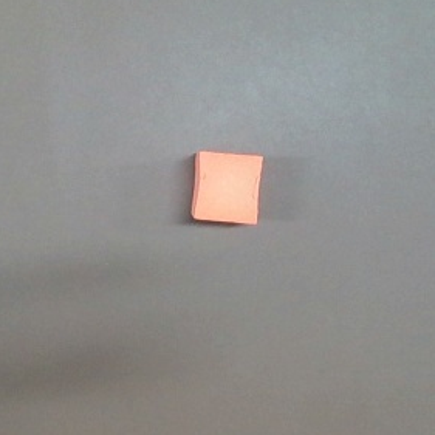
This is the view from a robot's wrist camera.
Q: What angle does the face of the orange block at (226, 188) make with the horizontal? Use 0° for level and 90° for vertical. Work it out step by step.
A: Normal (right, down, forward): x=0.04, y=0.04, z=-1.00
Up: x=0.06, y=0.10, z=-0.99
Result: 4 degrees
